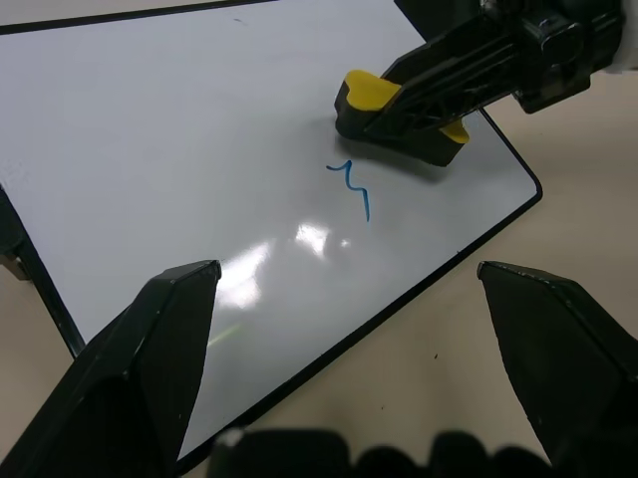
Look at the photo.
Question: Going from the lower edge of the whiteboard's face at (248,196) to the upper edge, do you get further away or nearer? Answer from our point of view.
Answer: further away

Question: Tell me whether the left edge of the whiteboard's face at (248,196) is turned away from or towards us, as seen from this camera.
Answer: towards us

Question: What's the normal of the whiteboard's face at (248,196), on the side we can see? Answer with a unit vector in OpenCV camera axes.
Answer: x=0.34, y=-0.41, z=-0.85

